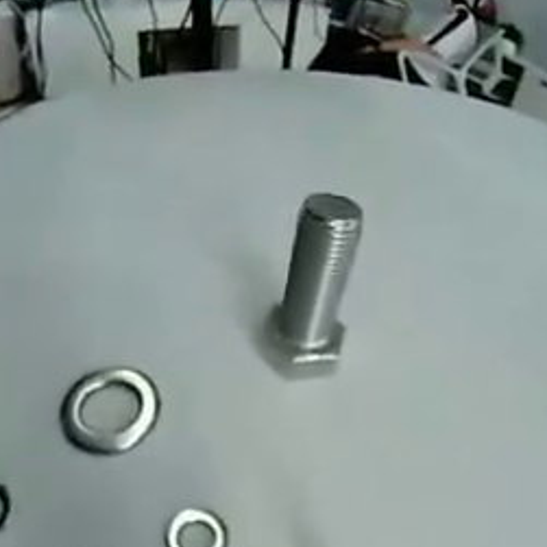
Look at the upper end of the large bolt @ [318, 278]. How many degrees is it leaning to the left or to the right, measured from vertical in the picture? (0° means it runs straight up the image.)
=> to the right by 10°
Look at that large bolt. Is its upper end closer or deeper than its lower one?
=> closer
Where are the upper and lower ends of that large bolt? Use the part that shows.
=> [332, 193] and [302, 364]
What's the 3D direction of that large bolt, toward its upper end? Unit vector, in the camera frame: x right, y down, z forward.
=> x=0.07, y=-0.79, z=-0.61
